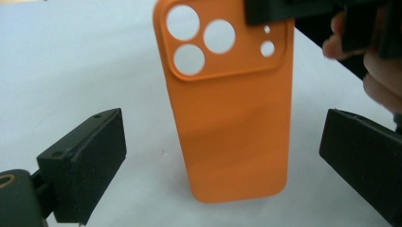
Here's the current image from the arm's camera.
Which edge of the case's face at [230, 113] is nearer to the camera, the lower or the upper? Upper
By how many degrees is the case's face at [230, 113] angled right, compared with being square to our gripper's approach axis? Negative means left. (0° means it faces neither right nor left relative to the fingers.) 4
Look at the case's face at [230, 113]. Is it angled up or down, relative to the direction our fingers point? Down
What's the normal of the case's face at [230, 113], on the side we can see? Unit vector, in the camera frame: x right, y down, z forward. [0.07, 0.44, -0.90]
